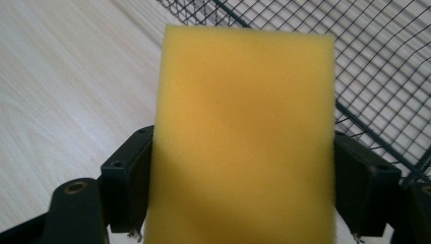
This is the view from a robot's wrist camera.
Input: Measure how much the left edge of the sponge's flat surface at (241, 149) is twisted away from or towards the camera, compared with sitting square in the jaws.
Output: towards the camera by 1°
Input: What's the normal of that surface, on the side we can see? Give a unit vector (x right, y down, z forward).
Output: [0.02, -0.09, -1.00]
